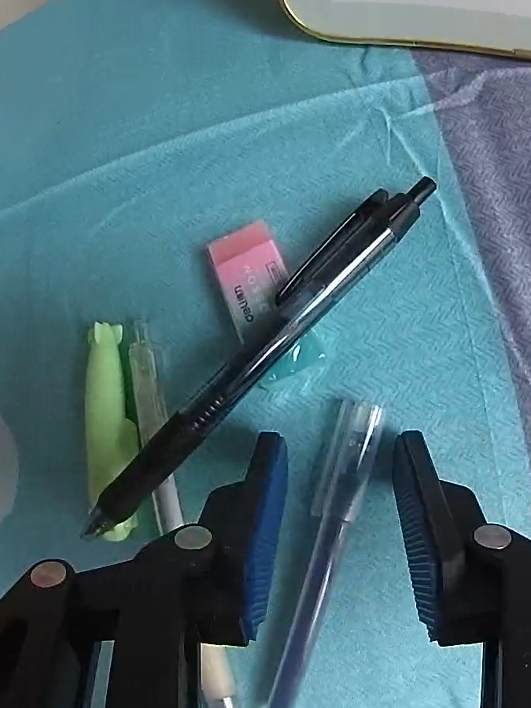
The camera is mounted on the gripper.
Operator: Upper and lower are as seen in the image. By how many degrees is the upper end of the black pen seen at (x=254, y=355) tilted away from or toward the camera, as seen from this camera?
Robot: 2° away.
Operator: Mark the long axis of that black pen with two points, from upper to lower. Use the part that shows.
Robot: (x=426, y=175) and (x=89, y=539)
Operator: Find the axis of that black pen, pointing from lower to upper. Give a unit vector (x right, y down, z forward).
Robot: (0.68, -0.73, 0.04)
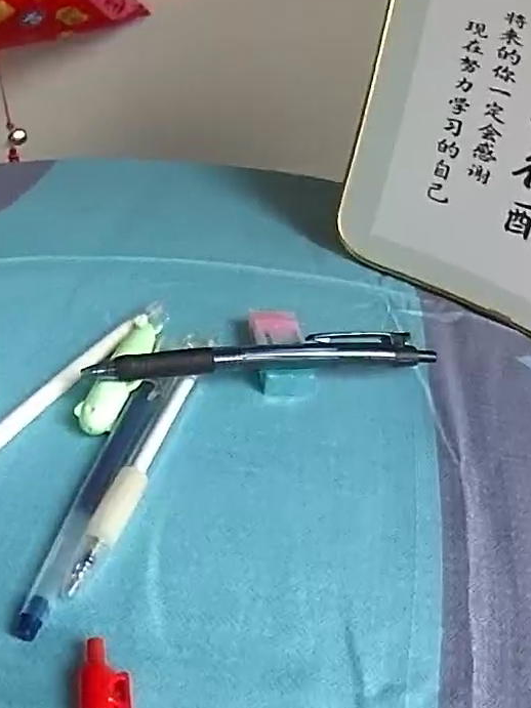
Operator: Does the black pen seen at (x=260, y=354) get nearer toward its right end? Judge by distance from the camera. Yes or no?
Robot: No.
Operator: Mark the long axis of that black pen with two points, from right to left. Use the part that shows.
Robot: (x=435, y=346) and (x=85, y=377)
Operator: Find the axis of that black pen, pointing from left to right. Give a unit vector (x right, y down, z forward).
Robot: (0.94, -0.11, 0.32)
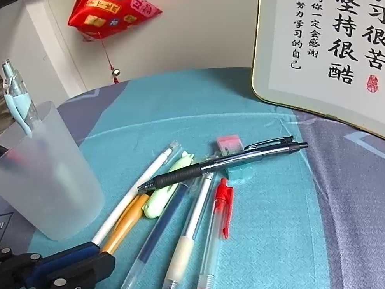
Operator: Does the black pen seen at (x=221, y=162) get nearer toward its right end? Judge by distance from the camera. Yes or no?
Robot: No.
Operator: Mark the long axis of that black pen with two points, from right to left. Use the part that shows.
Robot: (x=307, y=141) and (x=138, y=190)
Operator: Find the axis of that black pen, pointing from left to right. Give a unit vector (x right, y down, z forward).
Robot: (0.94, -0.30, 0.16)
